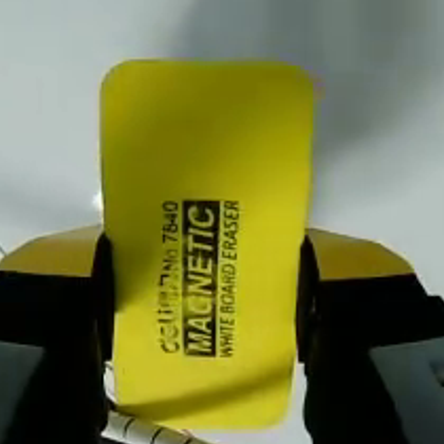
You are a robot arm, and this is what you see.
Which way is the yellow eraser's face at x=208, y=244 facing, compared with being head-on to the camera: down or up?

Down

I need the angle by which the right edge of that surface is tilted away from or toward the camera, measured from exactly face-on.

0°

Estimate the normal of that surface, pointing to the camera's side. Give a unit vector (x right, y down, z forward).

(0.03, 0.32, -0.95)

